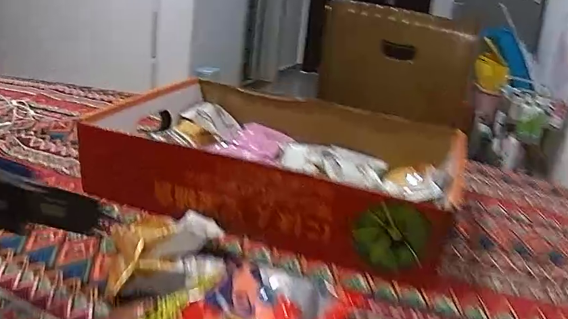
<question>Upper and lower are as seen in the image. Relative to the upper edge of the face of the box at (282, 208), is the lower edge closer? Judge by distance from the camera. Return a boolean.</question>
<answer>False</answer>
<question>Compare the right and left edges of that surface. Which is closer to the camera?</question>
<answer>The right edge</answer>
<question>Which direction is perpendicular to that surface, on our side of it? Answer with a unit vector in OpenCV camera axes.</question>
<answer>(-0.34, 0.33, -0.88)</answer>
